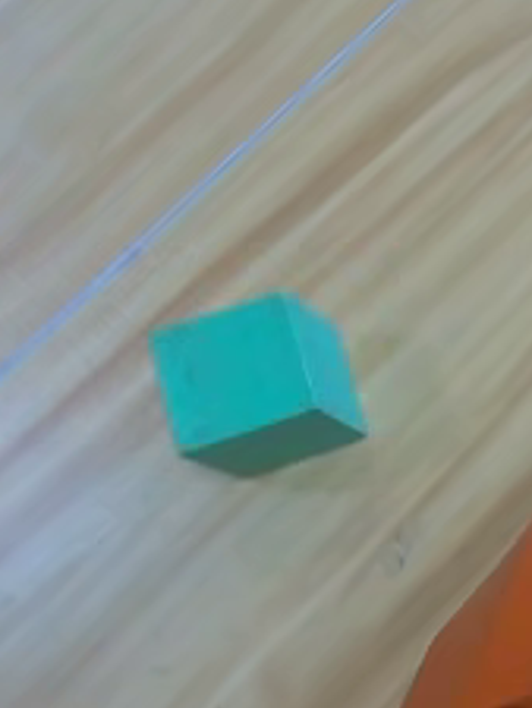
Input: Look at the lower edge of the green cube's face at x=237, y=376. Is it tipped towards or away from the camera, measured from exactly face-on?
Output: towards
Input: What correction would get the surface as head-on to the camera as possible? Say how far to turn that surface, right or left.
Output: turn it right by 26°
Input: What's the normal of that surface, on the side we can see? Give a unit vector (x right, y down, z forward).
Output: x=-0.41, y=-0.27, z=-0.87
